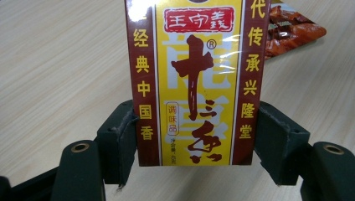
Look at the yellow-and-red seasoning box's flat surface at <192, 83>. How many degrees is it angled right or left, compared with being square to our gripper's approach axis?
left by 1 degree
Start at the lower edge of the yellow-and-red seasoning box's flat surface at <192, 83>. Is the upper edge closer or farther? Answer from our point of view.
closer
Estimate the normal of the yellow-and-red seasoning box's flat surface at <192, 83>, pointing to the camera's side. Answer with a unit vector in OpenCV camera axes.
[-0.02, 0.28, -0.96]
